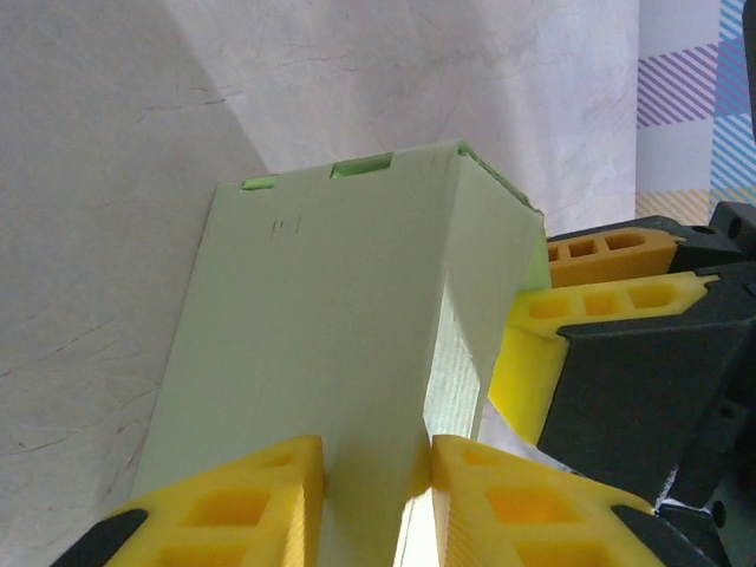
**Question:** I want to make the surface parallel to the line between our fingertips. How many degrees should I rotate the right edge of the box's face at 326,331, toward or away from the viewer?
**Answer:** Turn it 40° away from the viewer.

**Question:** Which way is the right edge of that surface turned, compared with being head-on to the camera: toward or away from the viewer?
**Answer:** Toward.

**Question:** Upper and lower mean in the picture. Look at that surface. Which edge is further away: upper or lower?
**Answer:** Upper.

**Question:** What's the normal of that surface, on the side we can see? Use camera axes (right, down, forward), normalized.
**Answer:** [-0.63, -0.21, -0.74]

